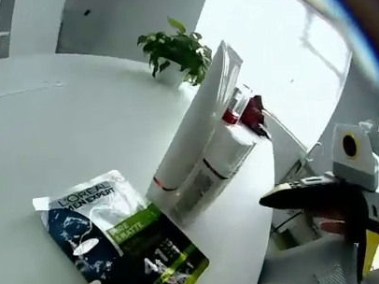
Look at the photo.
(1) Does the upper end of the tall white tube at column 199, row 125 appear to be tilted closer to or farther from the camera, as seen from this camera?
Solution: Closer to the camera.
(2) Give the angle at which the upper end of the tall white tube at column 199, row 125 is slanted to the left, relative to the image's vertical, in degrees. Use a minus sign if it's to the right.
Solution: -28
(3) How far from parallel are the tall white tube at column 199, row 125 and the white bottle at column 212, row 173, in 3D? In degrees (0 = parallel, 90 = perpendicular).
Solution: 4 degrees.
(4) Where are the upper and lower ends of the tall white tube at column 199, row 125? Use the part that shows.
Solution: column 235, row 48 and column 154, row 203
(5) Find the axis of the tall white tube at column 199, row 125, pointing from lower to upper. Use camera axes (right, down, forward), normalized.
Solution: [0.47, -0.80, -0.37]
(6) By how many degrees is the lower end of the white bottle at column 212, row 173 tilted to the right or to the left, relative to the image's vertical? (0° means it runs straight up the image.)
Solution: To the left by 35 degrees.
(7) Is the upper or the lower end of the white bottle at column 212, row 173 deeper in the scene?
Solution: The lower end.
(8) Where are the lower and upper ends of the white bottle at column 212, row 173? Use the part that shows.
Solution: column 177, row 219 and column 244, row 125
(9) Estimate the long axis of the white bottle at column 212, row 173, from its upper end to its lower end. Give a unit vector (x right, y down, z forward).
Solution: [-0.49, 0.82, 0.30]
